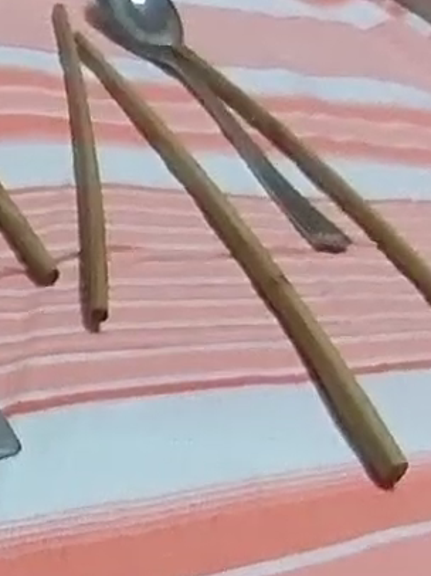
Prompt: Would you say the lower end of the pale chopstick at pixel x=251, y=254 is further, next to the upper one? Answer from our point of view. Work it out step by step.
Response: Ends: lower x=394, y=483; upper x=79, y=44
Axis, upper to lower (right, down, forward): x=0.40, y=0.59, z=-0.70
Result: no

